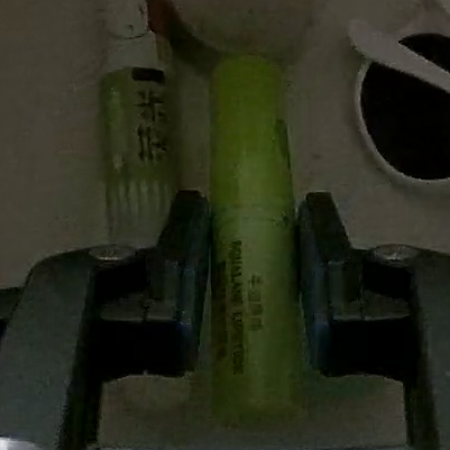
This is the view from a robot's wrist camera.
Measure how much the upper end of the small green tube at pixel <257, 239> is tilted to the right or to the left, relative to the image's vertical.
Left by 4 deg.
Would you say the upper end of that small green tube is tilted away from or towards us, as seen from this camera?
Away.
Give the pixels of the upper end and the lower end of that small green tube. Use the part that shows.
<245, 55> and <269, 421>
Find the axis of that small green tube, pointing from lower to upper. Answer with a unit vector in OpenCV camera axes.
(-0.03, -0.82, 0.57)
